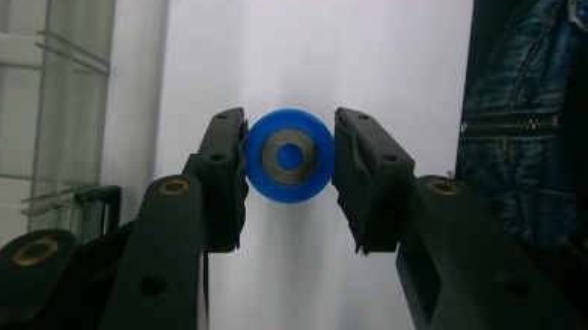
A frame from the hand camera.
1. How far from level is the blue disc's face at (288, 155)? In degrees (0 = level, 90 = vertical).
5 deg
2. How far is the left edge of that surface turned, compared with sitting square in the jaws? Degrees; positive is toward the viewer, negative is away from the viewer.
1
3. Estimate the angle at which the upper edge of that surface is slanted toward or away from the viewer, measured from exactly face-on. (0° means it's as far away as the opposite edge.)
8 deg toward
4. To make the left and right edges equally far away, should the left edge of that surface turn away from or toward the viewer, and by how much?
Turn it 4 deg away from the viewer
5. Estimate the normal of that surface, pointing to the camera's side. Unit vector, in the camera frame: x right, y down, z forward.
(0.09, 0.16, -0.98)
